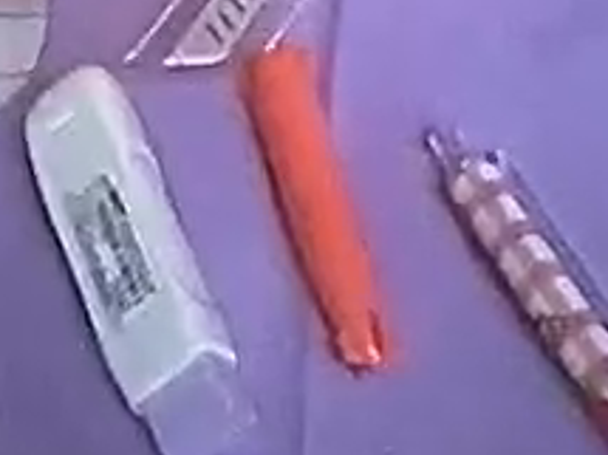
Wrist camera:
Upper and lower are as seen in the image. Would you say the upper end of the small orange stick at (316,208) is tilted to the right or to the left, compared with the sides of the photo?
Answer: Left
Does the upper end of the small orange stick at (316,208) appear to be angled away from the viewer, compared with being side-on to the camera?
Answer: Yes
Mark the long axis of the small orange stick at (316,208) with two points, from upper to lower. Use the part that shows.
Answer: (270,44) and (371,370)
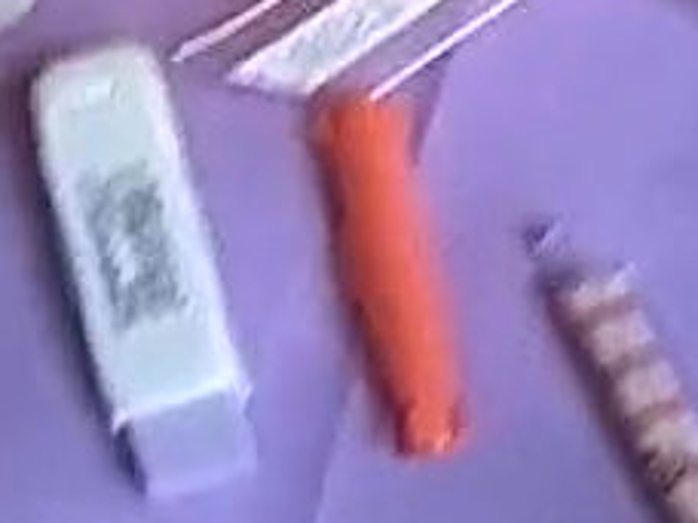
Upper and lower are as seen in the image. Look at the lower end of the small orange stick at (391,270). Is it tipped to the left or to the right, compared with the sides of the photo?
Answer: Right
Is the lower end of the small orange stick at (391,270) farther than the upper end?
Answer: No
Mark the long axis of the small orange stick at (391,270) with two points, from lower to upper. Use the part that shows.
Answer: (436,454) and (352,86)
